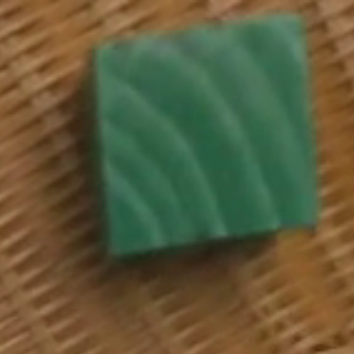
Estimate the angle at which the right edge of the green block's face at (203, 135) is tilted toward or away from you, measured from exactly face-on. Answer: away by 7°
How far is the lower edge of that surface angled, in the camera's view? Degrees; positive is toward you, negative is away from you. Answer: 7
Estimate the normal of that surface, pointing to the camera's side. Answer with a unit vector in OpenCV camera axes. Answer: (0.11, -0.10, -0.99)
